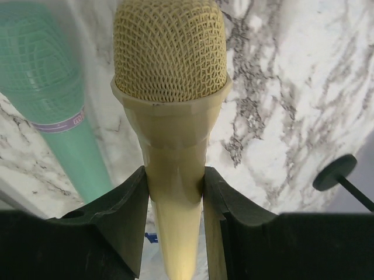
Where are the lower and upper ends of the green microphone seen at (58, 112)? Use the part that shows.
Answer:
(98, 197) and (6, 1)
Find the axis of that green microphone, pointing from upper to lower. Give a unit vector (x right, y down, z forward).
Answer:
(-0.06, 0.68, 0.73)
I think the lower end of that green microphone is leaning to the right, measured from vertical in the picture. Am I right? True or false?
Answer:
true
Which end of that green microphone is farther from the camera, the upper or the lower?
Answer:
lower
